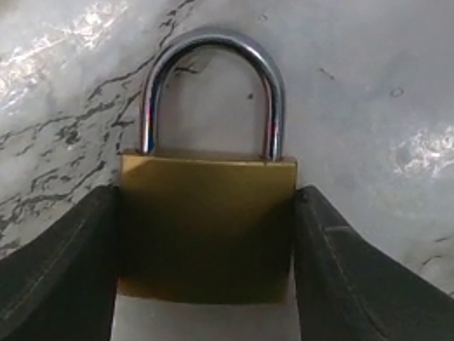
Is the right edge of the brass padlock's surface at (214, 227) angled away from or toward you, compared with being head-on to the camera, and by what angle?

Toward me by 1°.

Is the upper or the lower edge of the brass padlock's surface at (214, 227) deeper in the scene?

The lower edge.

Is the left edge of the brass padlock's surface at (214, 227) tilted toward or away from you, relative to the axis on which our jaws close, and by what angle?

Toward me by 1°.

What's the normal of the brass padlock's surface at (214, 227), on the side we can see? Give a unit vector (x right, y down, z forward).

(0.01, 0.24, -0.97)

